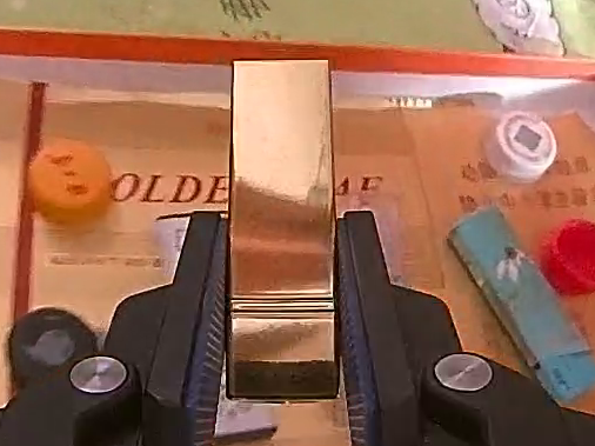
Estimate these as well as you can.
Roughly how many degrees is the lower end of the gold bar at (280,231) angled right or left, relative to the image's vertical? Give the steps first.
Ends: lower (279,401); upper (280,60)
Result: 0°
